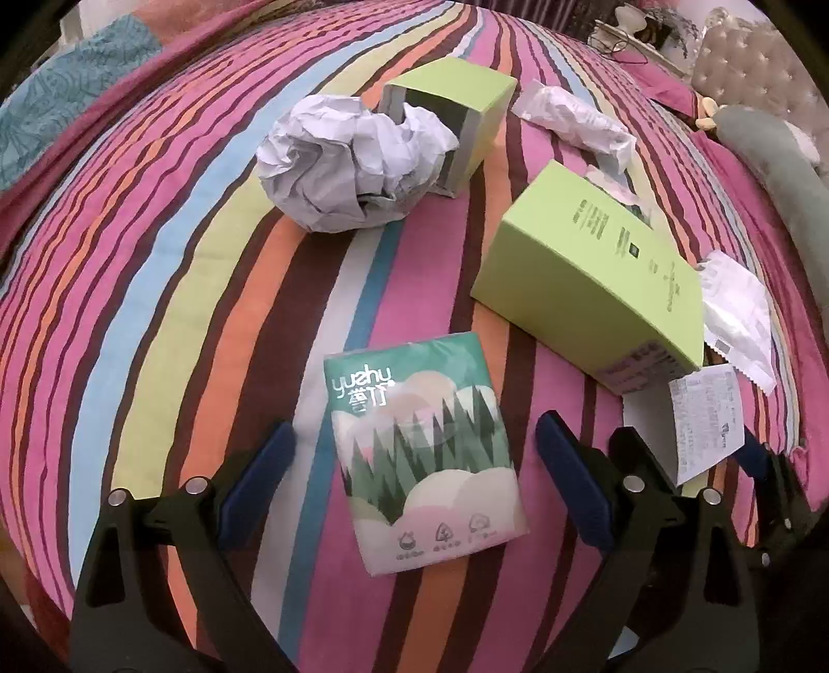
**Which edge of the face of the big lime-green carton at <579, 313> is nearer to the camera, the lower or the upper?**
The upper edge.

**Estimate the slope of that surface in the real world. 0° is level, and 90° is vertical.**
90 degrees.

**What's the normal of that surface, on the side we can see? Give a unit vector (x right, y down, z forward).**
[-0.57, 0.73, -0.38]

